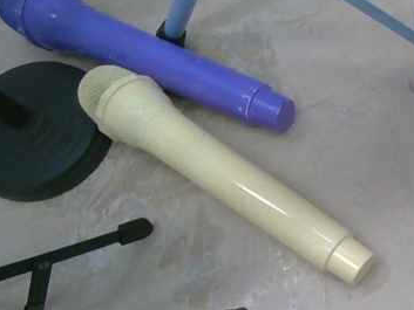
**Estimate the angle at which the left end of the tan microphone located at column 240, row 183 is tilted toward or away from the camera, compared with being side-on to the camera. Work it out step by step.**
Ends: left column 85, row 75; right column 367, row 272
Axis, right to left (right, down, forward): (-0.68, -0.50, 0.54)
Result: 31 deg away.

